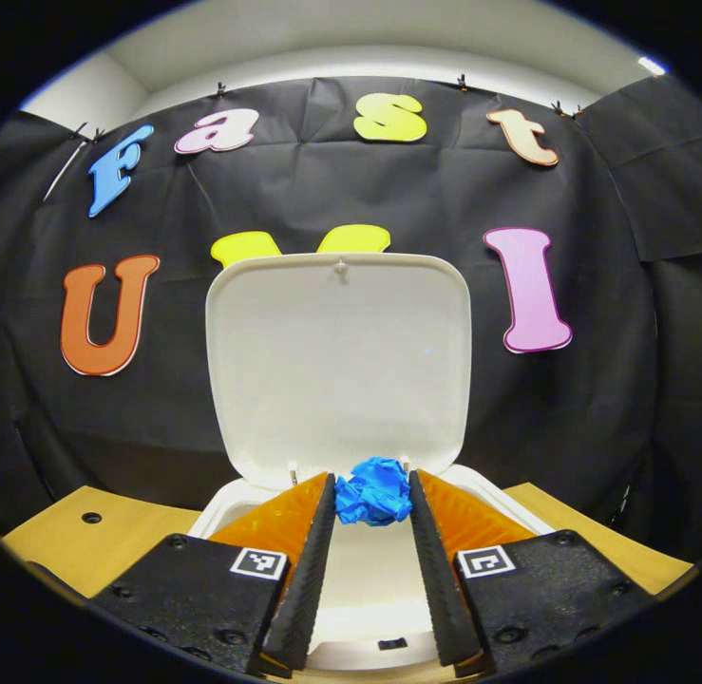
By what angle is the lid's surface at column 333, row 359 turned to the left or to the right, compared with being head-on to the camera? right by 1 deg
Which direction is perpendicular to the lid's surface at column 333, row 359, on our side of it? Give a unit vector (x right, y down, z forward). [0.08, 0.03, -1.00]
